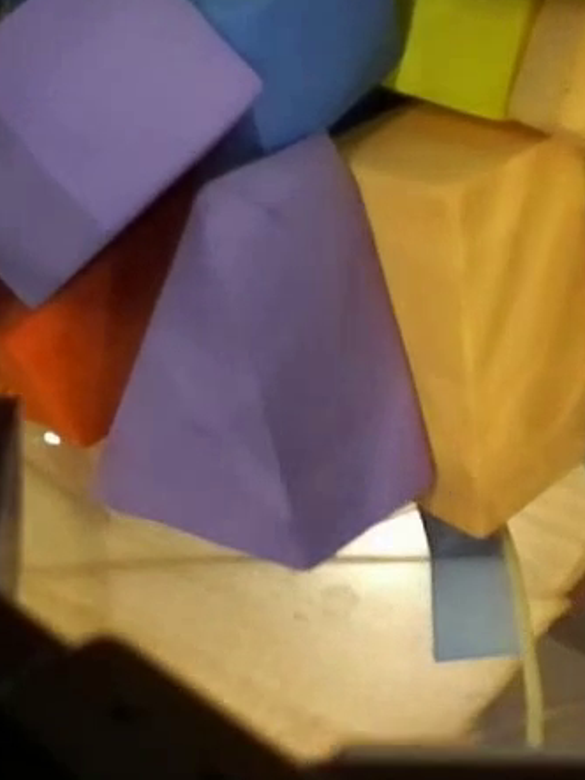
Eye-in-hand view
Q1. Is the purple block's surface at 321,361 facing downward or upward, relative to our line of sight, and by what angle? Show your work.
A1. Normal (right, down, forward): x=0.52, y=0.25, z=-0.82
Result: 16° downward

